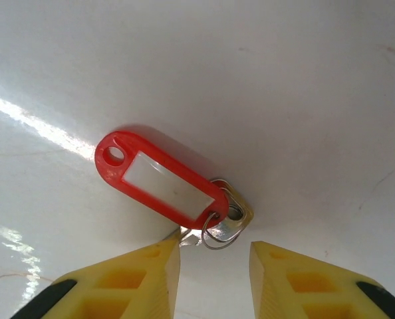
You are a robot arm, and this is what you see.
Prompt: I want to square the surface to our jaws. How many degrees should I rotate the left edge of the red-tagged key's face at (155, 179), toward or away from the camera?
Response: turn it away from the camera by 3°

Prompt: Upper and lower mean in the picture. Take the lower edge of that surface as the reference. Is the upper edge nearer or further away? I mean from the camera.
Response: nearer

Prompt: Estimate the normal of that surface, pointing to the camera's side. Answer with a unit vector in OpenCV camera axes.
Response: (0.00, 0.34, -0.94)

